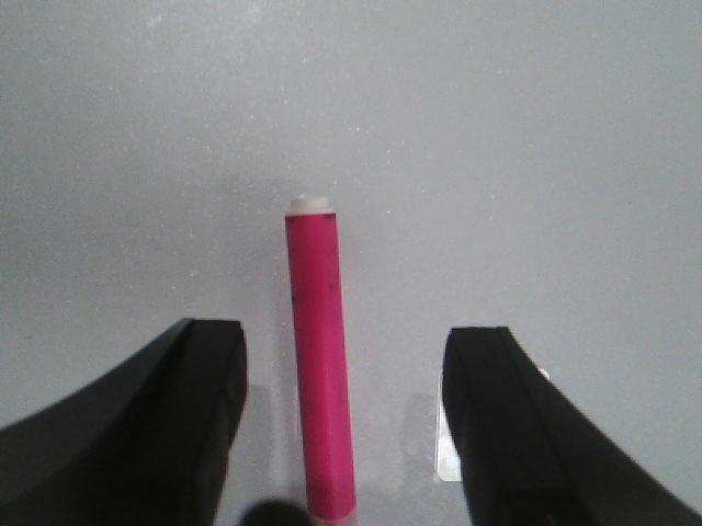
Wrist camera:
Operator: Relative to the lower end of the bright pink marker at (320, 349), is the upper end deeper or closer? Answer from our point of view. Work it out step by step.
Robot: Ends: upper (310, 196); lower (330, 525)
Axis, lower to upper (right, down, forward): [-0.06, -0.99, -0.12]
Result: Closer.
